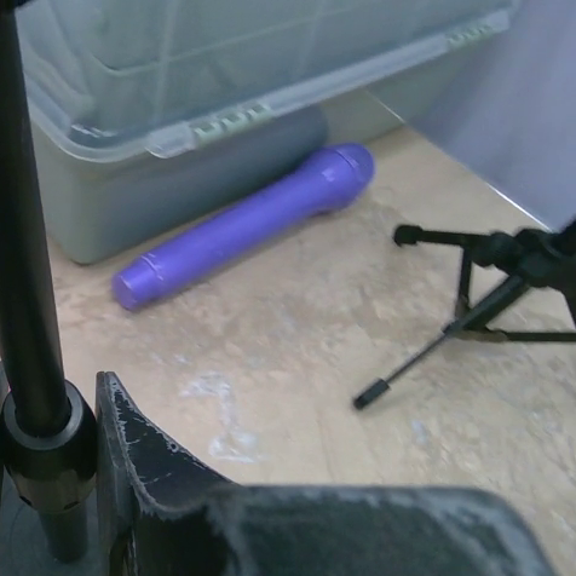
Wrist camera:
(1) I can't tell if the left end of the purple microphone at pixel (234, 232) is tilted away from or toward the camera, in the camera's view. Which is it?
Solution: toward
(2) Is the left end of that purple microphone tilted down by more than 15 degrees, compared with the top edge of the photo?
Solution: yep
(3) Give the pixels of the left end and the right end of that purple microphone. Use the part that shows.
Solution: (116, 298) and (371, 156)
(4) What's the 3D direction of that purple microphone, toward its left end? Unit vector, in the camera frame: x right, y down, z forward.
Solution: [-0.64, 0.44, -0.63]
